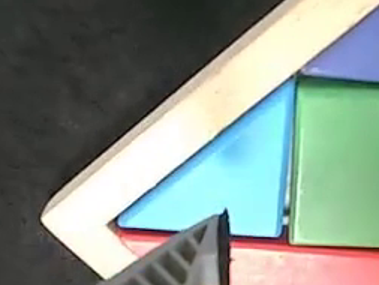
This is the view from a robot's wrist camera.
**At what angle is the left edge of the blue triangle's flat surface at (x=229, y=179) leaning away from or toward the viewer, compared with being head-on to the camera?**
away from the viewer by 4°

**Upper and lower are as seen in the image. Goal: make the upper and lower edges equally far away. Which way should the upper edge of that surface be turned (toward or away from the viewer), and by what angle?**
turn it away from the viewer by 31°

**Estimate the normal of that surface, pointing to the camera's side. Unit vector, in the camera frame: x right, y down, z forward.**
x=-0.11, y=0.47, z=-0.88

